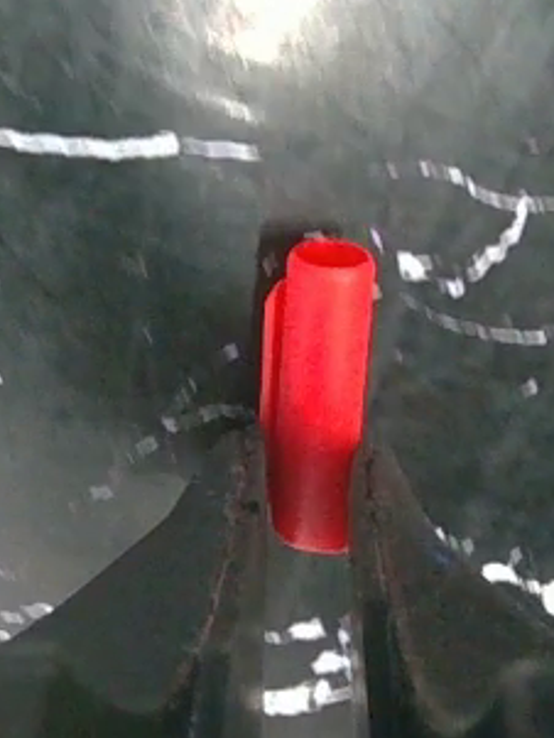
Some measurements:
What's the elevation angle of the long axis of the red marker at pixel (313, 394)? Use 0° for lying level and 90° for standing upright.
6 deg

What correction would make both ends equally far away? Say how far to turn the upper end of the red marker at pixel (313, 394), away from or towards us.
turn it away from us by 23 deg

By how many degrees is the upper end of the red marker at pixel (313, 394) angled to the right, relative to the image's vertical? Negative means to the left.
4

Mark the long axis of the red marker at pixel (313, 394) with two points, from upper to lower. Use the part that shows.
(324, 240) and (301, 550)

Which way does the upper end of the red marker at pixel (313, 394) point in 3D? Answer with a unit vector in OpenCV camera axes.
x=0.06, y=-0.93, z=-0.36

